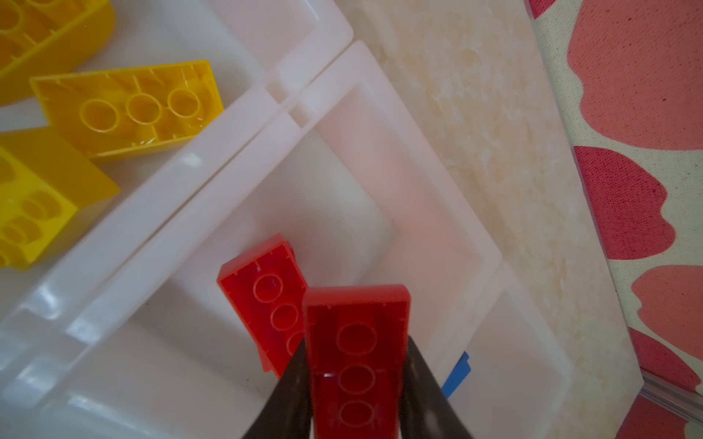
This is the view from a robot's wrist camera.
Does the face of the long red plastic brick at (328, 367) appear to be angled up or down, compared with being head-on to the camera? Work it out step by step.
Normal (right, down, forward): x=0.04, y=0.27, z=-0.96
Result: Down.
